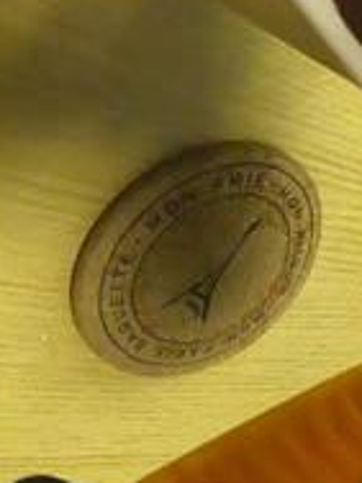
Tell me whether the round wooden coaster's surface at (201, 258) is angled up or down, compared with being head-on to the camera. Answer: Down.
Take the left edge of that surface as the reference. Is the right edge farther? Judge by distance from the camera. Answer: Yep.
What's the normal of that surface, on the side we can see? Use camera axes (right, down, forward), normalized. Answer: (0.54, 0.47, -0.70)
